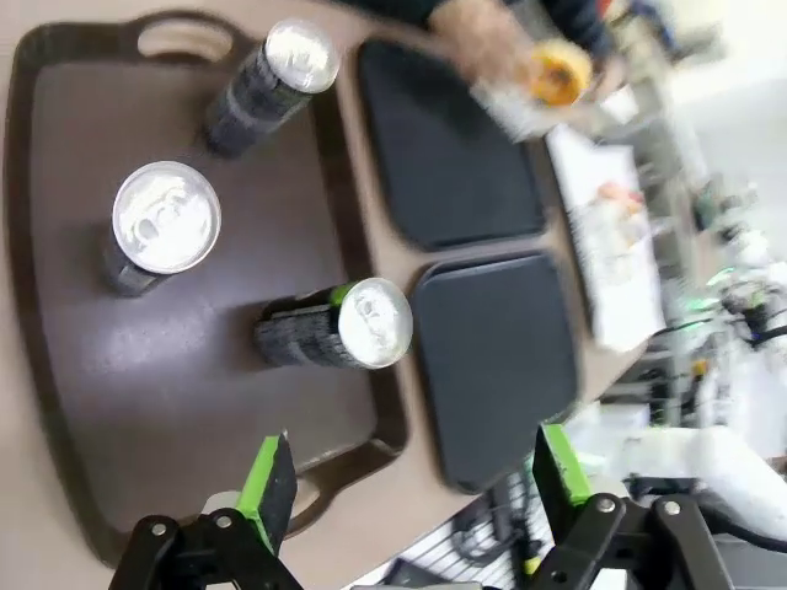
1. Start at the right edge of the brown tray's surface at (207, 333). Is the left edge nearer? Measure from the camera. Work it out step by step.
Normal (right, down, forward): x=0.65, y=-0.11, z=-0.75
Result: Yes
